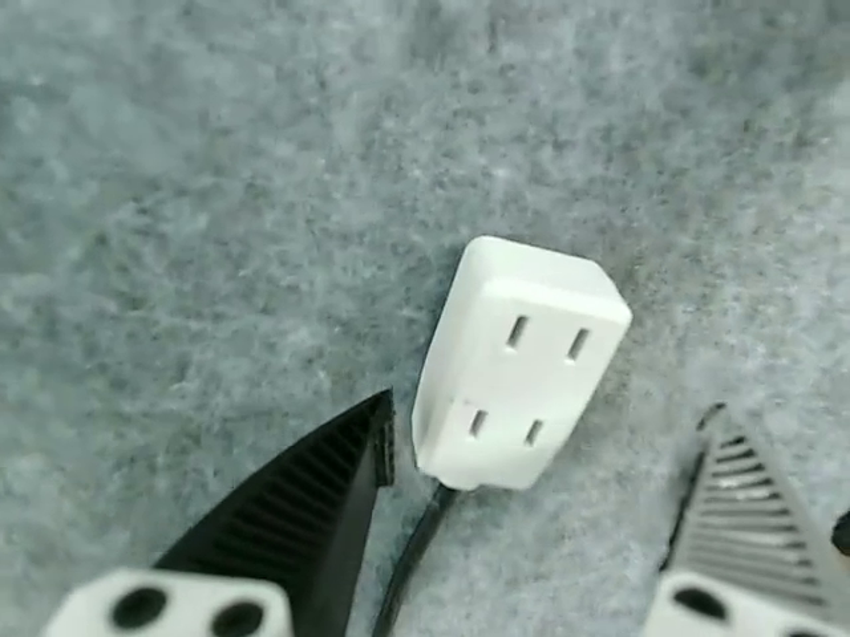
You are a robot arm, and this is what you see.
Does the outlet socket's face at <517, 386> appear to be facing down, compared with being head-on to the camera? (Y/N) Y
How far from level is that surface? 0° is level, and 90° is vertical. 4°.
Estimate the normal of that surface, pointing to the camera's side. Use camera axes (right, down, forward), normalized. [0.06, 0.51, -0.86]
